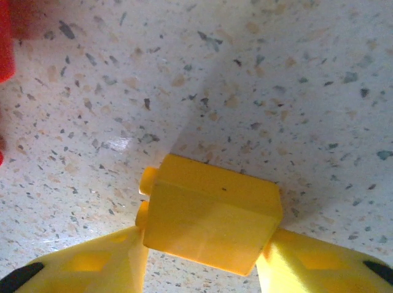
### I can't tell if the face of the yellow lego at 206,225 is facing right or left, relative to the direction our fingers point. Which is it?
Left

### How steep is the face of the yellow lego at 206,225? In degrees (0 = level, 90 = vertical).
0 degrees

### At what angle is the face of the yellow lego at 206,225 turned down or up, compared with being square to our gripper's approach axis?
Down by 3 degrees

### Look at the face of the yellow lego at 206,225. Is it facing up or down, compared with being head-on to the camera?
Down

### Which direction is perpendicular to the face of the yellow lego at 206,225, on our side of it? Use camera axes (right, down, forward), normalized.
[-0.17, 0.48, -0.86]

